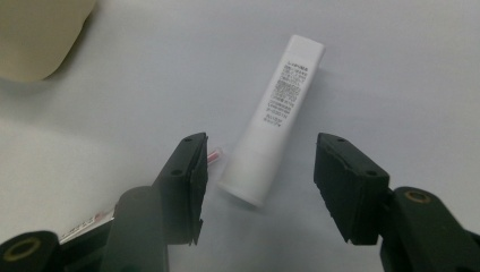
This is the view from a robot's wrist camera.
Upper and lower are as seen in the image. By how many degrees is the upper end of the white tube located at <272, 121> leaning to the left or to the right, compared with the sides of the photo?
to the right by 24 degrees

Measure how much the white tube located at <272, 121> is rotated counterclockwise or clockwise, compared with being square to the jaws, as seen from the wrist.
clockwise by 28 degrees

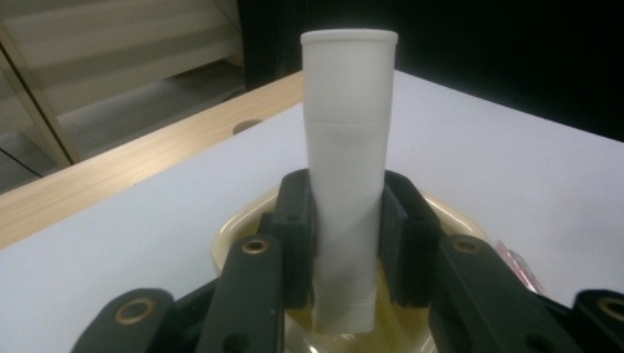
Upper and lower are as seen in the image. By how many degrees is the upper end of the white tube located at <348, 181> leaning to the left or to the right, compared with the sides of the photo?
to the right by 2 degrees

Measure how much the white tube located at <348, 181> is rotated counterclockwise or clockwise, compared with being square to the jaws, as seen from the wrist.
0 degrees

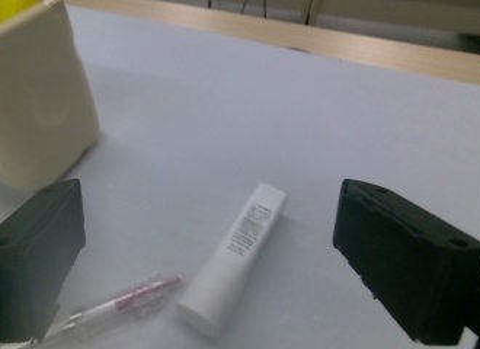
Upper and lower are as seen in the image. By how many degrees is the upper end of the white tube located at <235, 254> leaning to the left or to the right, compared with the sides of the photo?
to the right by 31 degrees

